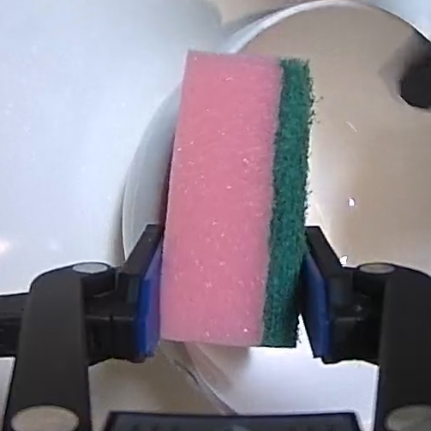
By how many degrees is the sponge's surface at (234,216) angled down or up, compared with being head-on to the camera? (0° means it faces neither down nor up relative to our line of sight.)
Up by 10°.
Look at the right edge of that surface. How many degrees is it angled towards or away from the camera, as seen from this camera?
0°.
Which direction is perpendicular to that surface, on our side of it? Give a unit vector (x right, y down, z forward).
(-0.03, -0.17, -0.98)
